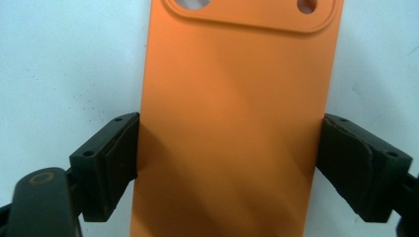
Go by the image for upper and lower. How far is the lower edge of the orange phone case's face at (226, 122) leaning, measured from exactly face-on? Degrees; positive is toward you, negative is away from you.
-7
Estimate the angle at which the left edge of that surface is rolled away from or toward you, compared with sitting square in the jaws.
1 degree away from me.
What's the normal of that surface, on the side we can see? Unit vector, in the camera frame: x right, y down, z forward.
x=-0.01, y=0.10, z=-0.99
